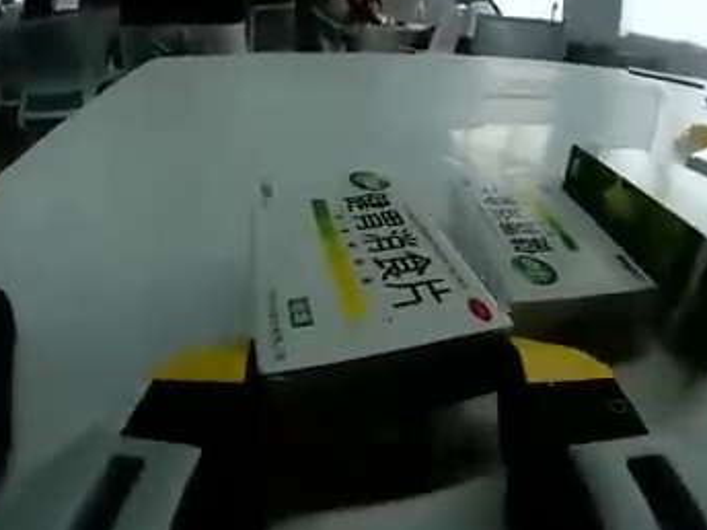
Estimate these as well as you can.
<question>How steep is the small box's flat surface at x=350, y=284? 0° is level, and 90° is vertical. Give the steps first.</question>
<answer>Normal (right, down, forward): x=-0.08, y=-0.80, z=-0.59
Up: x=0.02, y=-0.83, z=-0.56
Result: 6°</answer>
